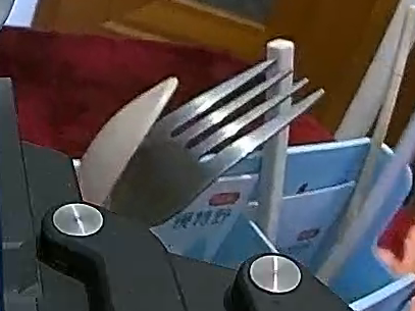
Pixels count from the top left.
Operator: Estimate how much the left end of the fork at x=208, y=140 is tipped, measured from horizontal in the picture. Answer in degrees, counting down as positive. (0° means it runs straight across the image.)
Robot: 40
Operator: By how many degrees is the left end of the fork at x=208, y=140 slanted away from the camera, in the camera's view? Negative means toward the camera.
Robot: -37
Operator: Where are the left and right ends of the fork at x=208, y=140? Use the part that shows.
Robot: x=115, y=213 and x=298, y=62
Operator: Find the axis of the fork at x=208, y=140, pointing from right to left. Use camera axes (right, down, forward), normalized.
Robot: (-0.64, 0.53, -0.56)
